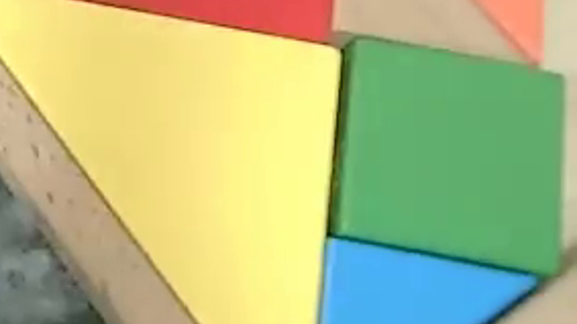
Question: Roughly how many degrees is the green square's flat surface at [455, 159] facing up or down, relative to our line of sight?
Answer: 18 degrees up

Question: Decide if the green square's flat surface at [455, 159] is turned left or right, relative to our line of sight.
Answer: Right

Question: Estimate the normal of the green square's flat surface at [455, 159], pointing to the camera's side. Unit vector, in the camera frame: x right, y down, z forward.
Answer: [0.35, -0.28, -0.89]

